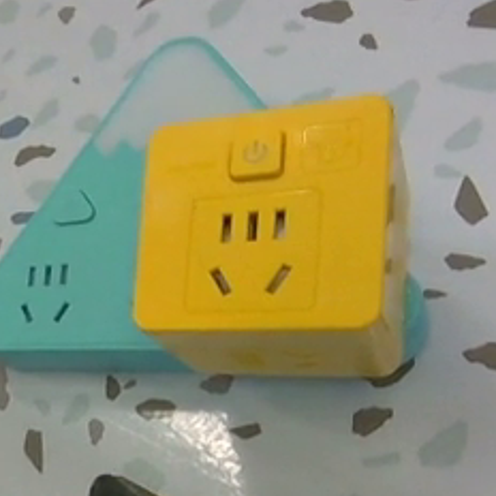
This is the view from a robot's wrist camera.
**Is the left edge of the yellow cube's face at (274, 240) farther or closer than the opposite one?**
Farther

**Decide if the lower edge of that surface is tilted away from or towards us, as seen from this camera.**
Towards

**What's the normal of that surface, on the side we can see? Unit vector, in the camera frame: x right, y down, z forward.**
(-0.22, -0.30, -0.93)

